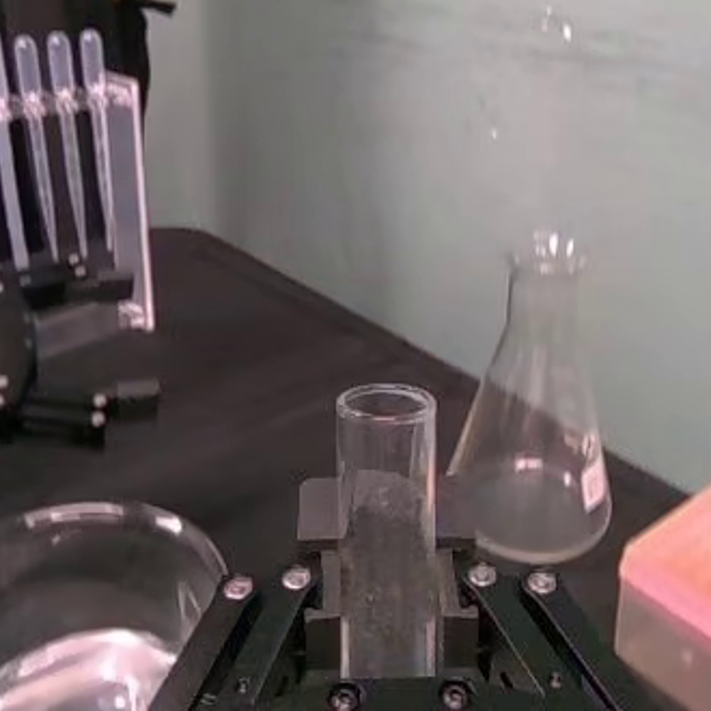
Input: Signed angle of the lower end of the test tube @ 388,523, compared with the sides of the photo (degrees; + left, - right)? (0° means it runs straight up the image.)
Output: -2
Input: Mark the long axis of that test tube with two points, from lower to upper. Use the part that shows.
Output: 394,678 and 382,384
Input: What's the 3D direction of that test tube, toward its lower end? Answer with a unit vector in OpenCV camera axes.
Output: [0.04, 1.00, 0.07]
